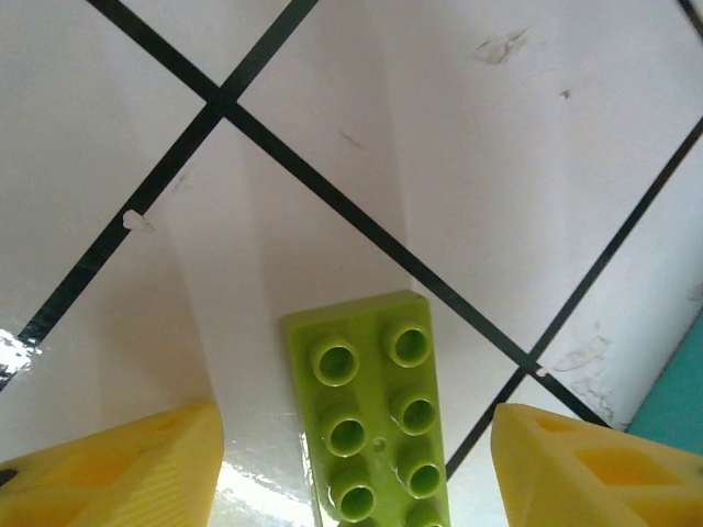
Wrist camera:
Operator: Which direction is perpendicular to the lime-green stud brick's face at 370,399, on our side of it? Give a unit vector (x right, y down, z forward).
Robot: [0.22, 0.15, -0.96]
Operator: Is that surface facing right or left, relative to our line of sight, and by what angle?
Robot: right by 17 degrees
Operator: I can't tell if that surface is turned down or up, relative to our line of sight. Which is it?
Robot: down
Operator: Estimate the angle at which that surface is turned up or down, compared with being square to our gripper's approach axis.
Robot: up by 17 degrees
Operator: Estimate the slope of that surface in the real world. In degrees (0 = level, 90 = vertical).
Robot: 4 degrees
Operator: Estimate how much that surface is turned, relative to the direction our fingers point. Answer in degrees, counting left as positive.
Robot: -14
